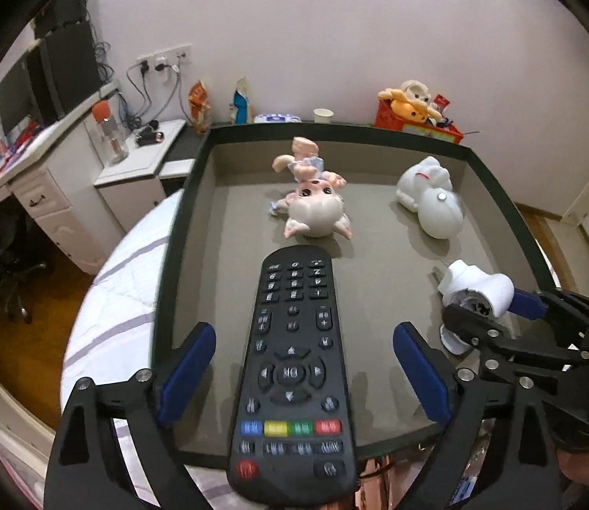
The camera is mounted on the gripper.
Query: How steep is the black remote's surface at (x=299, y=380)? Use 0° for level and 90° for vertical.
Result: 22°
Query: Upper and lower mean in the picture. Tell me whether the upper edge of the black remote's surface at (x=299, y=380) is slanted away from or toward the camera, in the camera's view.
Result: away
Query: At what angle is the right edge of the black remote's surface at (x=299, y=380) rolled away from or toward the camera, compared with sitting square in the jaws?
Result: toward by 2°
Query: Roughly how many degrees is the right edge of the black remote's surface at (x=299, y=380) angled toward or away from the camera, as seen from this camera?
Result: toward by 2°
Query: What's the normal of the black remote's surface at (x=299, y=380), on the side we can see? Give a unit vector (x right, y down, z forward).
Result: x=-0.05, y=-0.82, z=-0.57
